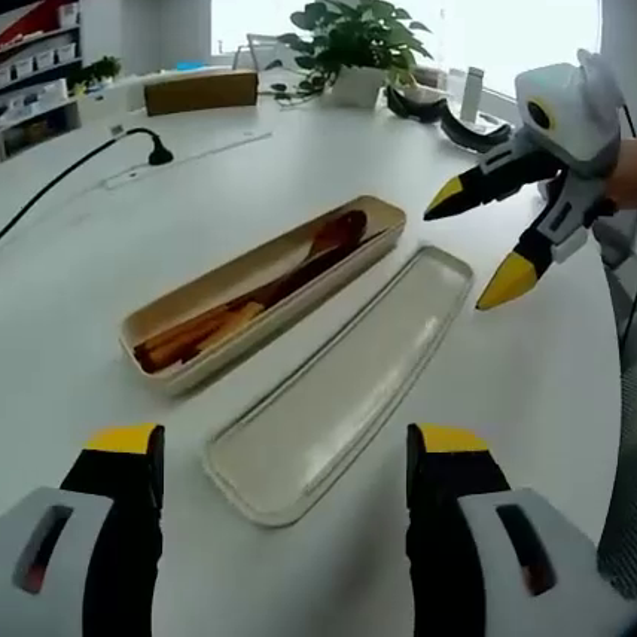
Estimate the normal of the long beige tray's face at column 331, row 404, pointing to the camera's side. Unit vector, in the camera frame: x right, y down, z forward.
(0.10, -0.66, -0.74)
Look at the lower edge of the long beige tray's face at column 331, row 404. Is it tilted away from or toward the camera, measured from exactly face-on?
Toward
